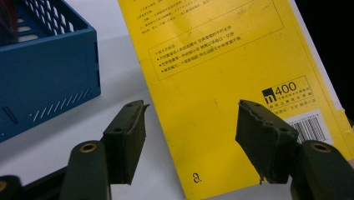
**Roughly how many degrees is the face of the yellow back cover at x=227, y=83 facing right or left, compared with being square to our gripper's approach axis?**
14° left

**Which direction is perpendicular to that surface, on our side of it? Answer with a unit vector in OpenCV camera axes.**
x=-0.23, y=-0.04, z=-0.97

